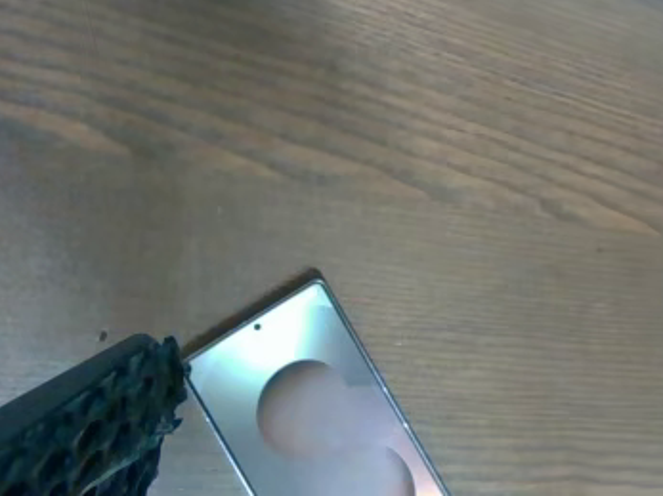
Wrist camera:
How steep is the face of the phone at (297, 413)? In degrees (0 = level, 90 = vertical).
1 degree
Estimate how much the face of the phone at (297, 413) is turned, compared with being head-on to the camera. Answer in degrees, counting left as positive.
-14
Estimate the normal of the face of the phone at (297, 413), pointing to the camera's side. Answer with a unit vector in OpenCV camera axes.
(0.28, -0.11, -0.95)
